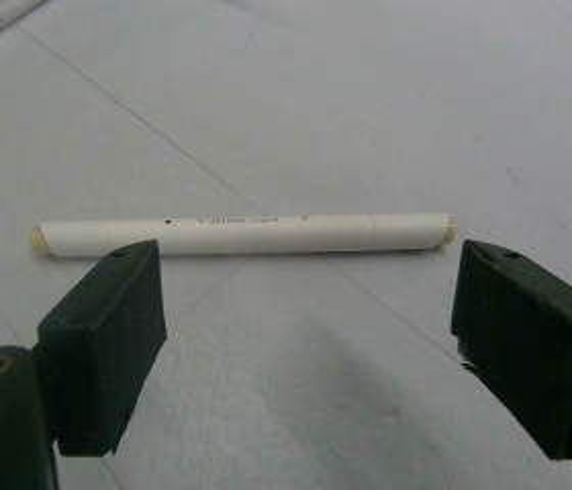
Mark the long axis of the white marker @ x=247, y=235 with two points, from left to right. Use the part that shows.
x=31, y=236 and x=454, y=234

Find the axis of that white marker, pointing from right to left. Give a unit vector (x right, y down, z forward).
x=-1.00, y=0.00, z=-0.04

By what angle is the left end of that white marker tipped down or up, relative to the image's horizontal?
0°.

